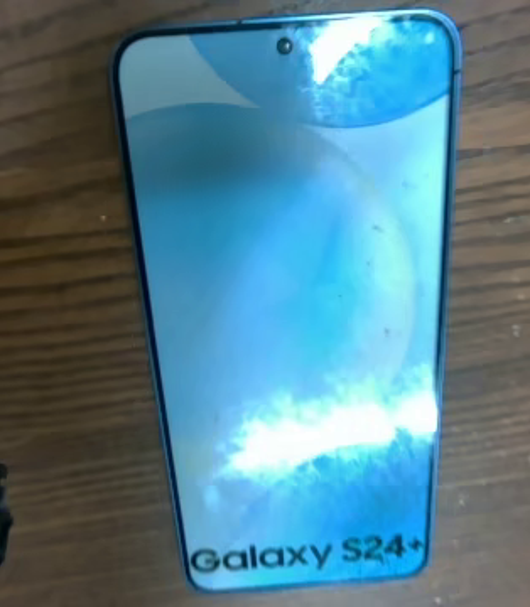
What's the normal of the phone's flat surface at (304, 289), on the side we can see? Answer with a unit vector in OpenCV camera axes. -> [0.03, 0.35, -0.94]
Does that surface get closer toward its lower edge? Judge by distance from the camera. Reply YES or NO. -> NO
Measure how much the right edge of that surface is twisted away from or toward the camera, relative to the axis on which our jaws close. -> 2° away.
